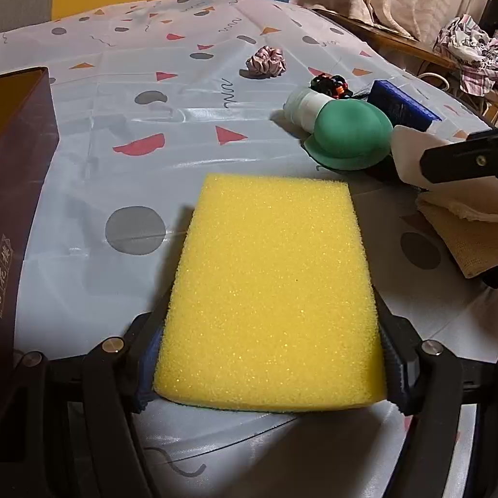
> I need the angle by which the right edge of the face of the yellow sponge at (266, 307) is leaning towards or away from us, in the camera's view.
5° away
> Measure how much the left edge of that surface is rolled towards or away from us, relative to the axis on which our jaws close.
4° towards
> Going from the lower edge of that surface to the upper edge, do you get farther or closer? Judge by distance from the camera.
farther
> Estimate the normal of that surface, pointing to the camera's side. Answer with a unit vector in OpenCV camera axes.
[0.03, -0.58, -0.81]
